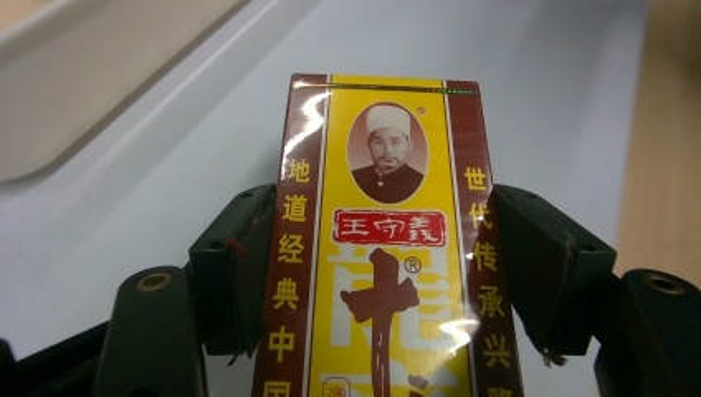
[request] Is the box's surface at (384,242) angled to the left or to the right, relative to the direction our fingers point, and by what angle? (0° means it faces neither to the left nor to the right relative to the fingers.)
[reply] right by 4 degrees
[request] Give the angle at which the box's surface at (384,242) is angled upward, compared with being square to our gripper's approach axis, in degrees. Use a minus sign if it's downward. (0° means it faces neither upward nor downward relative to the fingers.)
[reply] 42
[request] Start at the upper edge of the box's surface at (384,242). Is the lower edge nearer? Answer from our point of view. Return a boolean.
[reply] true
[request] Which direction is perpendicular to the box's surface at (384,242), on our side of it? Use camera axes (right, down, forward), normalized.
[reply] [0.05, -0.41, -0.91]
